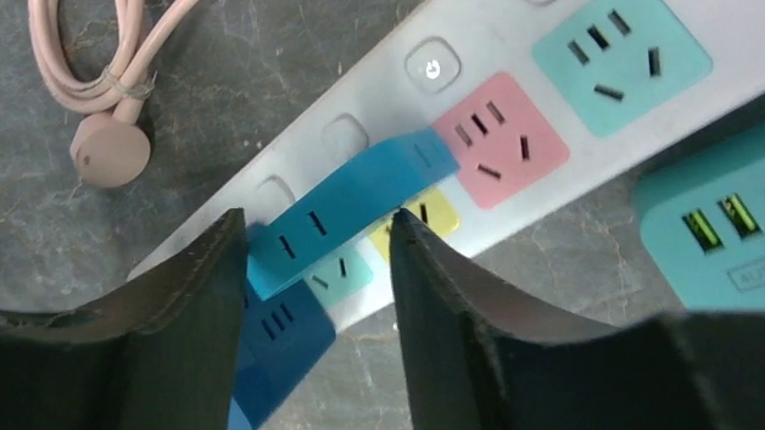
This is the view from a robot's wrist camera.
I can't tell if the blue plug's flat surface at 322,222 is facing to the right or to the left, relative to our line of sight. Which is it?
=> Left.
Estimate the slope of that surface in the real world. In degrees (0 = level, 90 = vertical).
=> 18 deg.
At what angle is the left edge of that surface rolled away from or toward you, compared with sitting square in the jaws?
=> Away by 23 deg.
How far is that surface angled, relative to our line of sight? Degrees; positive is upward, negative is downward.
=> -3
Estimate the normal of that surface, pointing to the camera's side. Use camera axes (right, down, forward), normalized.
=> (-0.28, 0.04, -0.96)
